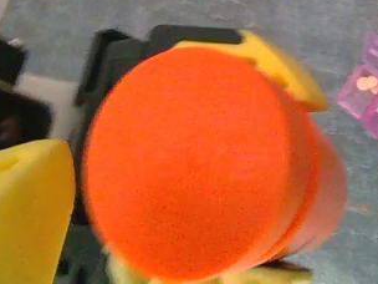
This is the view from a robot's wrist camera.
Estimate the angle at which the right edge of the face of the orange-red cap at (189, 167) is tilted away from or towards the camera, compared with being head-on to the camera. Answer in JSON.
{"direction": "towards", "degrees": 19}

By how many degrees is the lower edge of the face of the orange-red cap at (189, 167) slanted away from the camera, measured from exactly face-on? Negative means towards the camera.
-5

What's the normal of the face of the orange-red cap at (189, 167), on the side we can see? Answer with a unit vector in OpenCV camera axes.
x=-0.33, y=-0.13, z=-0.93

